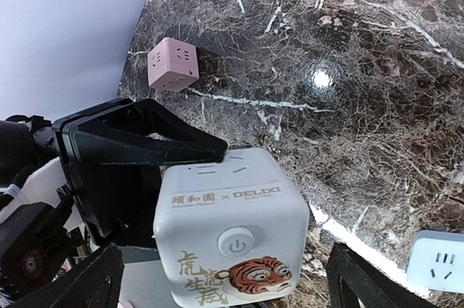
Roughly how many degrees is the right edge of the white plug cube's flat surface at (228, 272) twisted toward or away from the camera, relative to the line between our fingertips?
away from the camera by 7°
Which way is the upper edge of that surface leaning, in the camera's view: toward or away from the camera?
toward the camera
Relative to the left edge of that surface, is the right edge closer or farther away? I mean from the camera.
farther away
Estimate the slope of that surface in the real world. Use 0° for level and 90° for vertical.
54°
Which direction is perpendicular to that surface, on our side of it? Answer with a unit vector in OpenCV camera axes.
(0.14, 0.36, -0.92)
